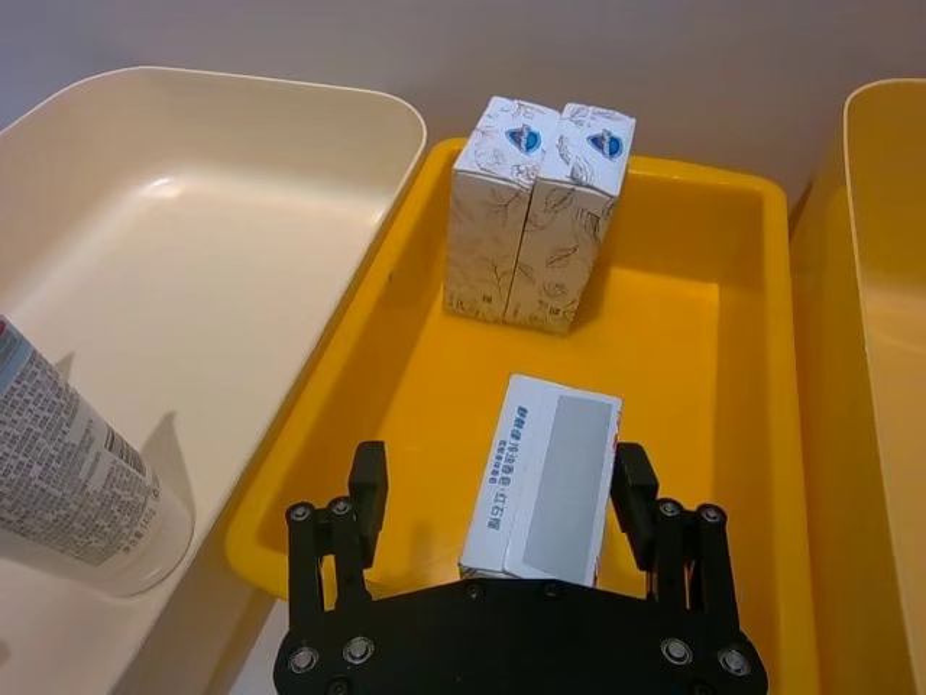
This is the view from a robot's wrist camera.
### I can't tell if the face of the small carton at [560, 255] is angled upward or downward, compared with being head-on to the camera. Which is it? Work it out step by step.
Normal (right, down, forward): (-0.28, 0.77, -0.57)
Result: Down

